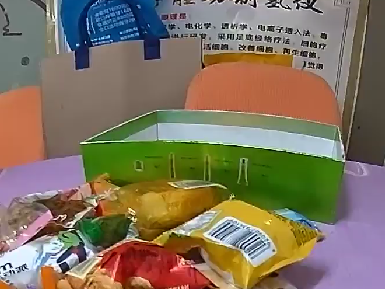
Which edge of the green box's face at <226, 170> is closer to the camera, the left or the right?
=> Right
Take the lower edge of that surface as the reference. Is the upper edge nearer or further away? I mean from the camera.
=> Nearer
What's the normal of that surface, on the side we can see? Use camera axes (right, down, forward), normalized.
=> x=-0.32, y=0.26, z=-0.91
